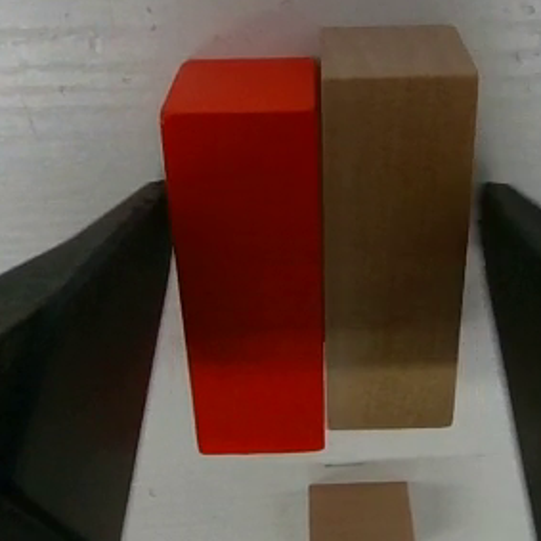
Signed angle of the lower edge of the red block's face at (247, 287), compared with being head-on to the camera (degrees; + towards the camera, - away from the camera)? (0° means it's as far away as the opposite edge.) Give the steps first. Normal (right, down, forward): x=-0.04, y=0.58, z=-0.81
Result: -37
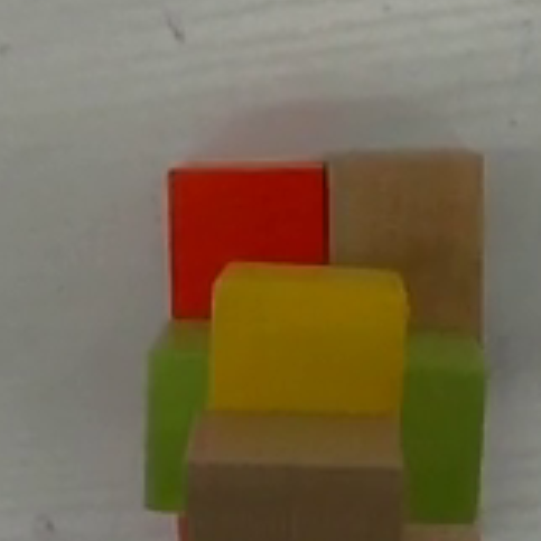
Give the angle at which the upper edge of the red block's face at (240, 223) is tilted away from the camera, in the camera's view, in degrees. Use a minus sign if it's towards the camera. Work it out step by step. Normal (right, down, forward): x=-0.04, y=0.09, z=-1.00
Result: -3
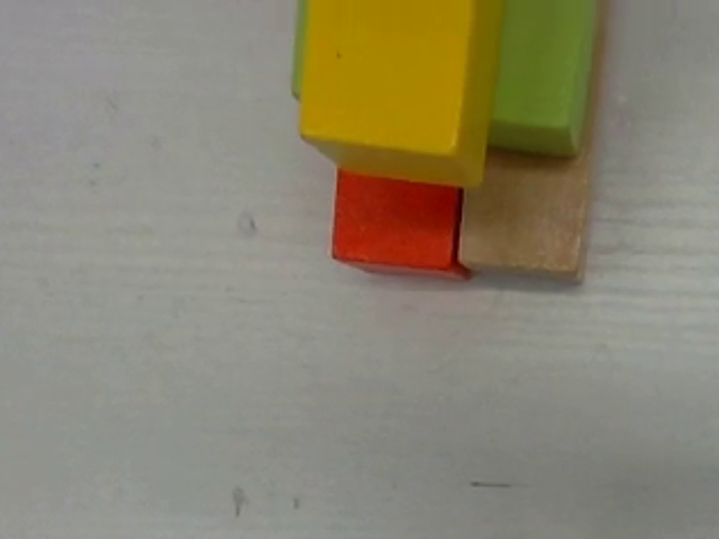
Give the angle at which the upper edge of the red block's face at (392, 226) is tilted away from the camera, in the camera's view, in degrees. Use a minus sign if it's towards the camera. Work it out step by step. Normal (right, down, forward): x=-0.25, y=-0.07, z=-0.97
Result: 7
